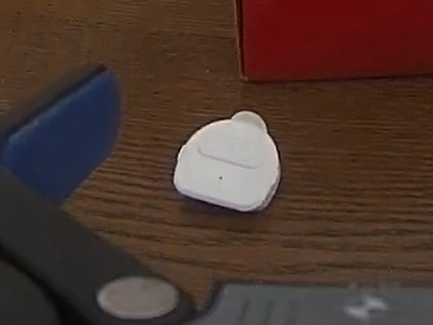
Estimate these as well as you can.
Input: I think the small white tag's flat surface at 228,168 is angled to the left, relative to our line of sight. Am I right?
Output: yep
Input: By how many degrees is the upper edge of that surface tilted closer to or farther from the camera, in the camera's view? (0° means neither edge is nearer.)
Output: farther by 29°
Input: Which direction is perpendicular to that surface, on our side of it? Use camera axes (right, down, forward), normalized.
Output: x=-0.16, y=-0.48, z=-0.86
